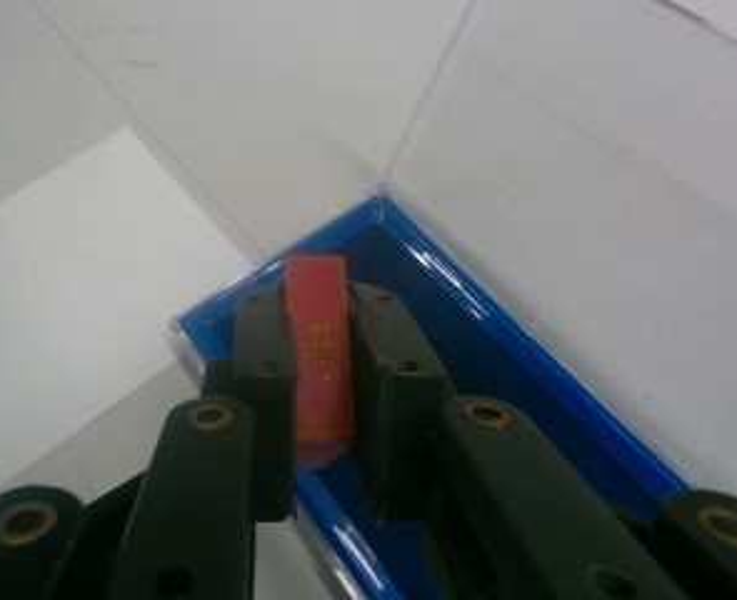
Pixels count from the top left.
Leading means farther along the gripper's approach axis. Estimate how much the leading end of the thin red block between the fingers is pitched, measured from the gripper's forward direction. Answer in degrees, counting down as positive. -45
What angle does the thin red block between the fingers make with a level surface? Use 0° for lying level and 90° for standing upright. 1 degree
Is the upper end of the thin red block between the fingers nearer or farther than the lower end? Farther
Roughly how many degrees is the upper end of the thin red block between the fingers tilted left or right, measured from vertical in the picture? 3 degrees left
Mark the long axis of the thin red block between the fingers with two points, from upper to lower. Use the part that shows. (319, 255) and (328, 466)
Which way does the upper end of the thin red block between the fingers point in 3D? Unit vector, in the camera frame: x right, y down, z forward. (-0.08, -0.89, 0.44)
